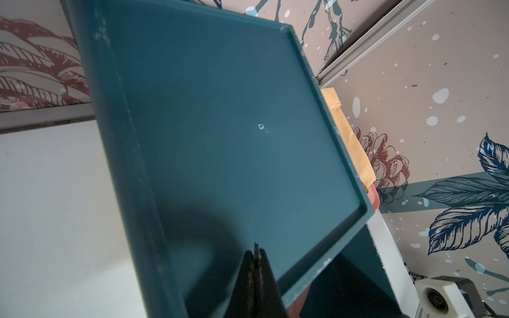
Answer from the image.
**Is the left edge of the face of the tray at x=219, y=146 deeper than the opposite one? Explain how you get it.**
Normal (right, down, forward): [0.52, -0.29, -0.80]
Result: no

